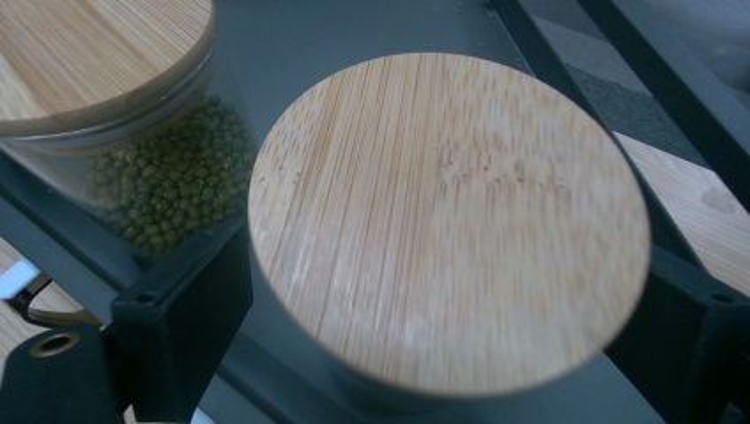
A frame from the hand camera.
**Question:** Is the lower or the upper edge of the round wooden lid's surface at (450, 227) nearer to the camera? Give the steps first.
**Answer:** Normal (right, down, forward): x=0.01, y=-0.50, z=-0.86
Result: lower

